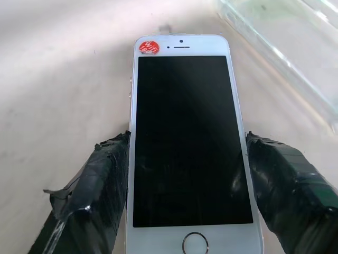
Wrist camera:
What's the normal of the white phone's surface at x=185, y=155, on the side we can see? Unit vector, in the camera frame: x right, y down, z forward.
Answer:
x=-0.01, y=-0.42, z=-0.91
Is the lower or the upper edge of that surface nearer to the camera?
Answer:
lower
